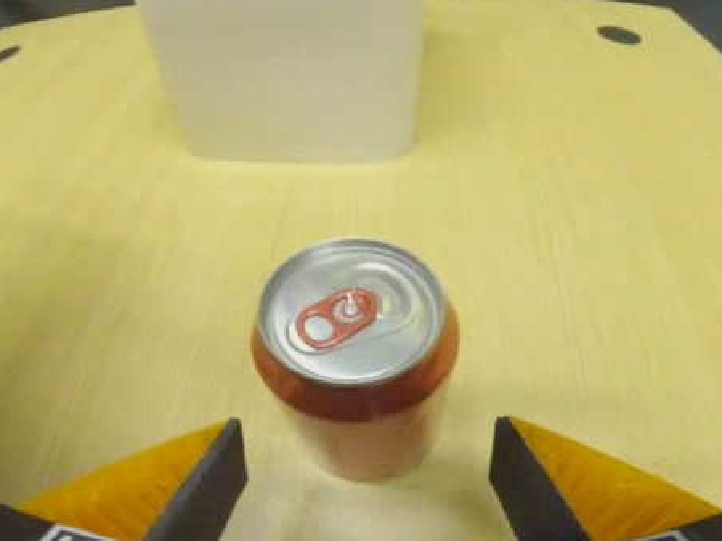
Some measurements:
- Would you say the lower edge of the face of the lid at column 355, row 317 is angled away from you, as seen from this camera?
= no
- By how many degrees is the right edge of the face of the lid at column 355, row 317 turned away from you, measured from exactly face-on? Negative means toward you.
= -4
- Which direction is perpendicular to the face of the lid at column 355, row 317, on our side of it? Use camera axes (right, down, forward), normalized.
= (-0.05, -0.39, -0.92)
